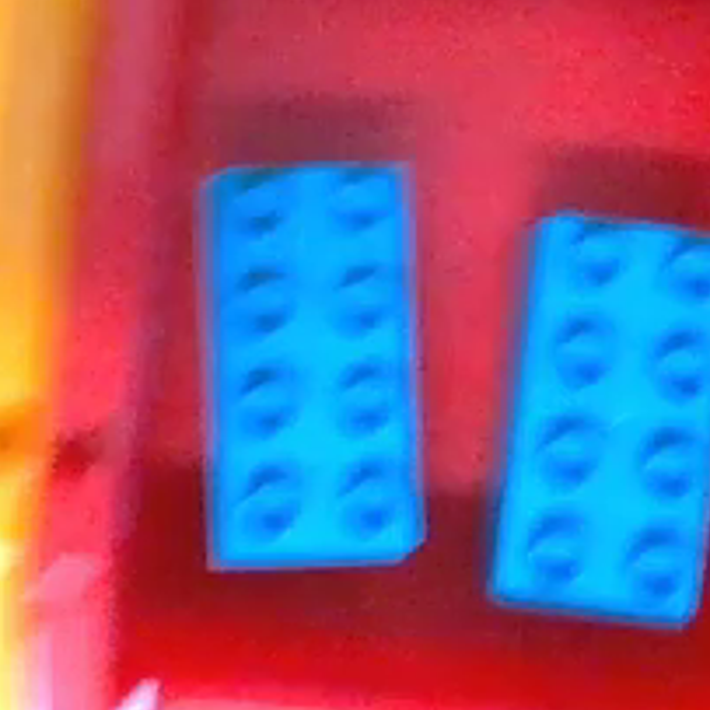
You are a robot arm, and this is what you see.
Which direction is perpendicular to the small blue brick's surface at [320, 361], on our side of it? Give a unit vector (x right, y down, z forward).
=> x=0.12, y=-0.02, z=-0.99
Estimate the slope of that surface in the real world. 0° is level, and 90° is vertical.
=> 2 deg
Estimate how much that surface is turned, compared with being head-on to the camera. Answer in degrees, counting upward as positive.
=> 1
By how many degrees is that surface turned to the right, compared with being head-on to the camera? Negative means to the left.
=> 6
